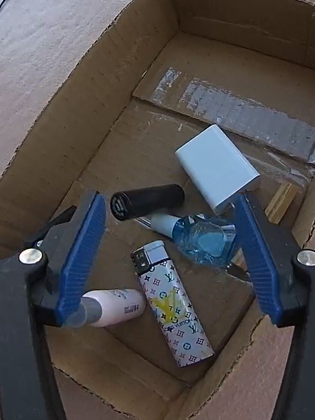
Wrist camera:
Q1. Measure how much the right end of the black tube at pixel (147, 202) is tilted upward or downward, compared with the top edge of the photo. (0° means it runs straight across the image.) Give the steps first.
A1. Ends: right (184, 193); left (110, 210)
Result: up by 13 deg

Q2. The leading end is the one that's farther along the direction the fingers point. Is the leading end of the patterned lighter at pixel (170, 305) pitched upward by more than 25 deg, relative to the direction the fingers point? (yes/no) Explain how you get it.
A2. Ends: upper (143, 245); lower (198, 363)
Axis, lower to upper (right, down, forward): (-0.37, -0.87, 0.31)
Fingers: (0.03, -0.53, 0.85)
Result: yes

